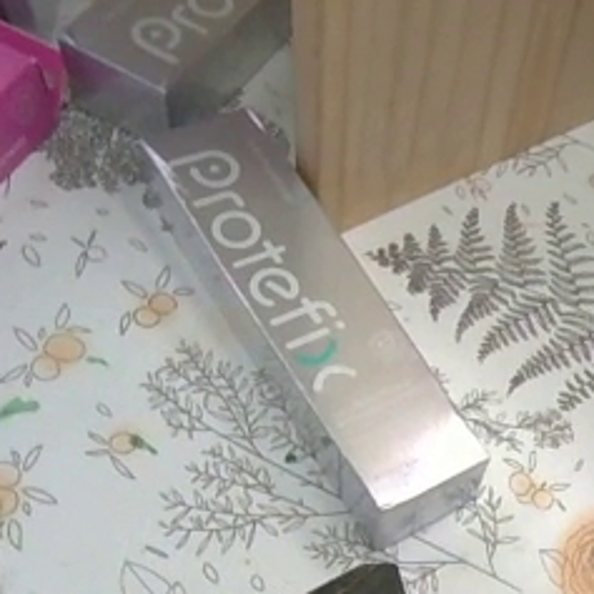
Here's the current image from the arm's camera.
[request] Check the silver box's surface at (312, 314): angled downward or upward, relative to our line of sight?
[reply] upward
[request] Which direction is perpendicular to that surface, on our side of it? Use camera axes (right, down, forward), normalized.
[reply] (-0.01, -0.54, -0.84)
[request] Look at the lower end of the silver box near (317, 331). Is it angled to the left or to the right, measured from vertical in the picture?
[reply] to the right
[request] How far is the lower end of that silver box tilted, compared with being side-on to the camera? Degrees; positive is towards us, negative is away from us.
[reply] 29
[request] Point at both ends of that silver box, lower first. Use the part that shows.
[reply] (442, 516) and (178, 122)
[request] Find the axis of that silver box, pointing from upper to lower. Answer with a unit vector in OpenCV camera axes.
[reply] (0.46, 0.74, -0.49)
